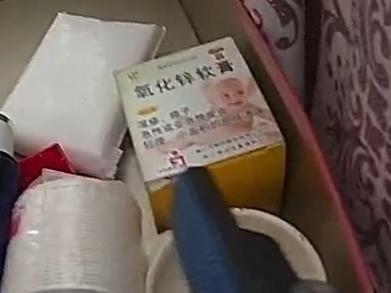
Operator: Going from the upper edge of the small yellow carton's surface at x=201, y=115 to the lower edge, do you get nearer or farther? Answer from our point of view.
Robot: nearer
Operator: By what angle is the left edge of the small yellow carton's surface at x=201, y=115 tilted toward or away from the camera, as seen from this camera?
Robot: 5° away from the camera
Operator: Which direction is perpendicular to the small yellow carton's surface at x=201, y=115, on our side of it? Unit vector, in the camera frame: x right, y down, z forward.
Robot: x=-0.08, y=-0.59, z=-0.81
